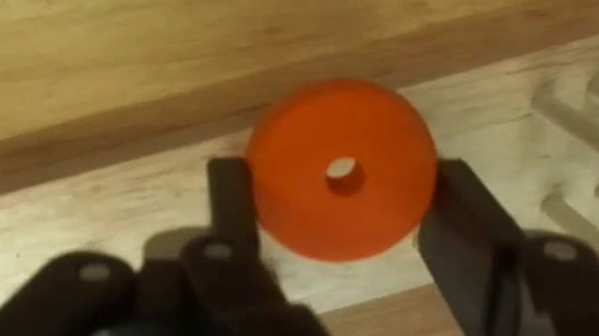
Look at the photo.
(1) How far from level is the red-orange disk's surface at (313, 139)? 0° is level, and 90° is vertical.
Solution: 14°
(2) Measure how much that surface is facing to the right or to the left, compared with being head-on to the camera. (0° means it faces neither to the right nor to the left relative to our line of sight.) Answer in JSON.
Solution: {"direction": "right", "degrees": 8}
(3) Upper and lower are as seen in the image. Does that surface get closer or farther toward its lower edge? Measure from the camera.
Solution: Farther
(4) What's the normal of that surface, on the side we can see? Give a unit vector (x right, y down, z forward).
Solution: [0.12, 0.18, -0.98]
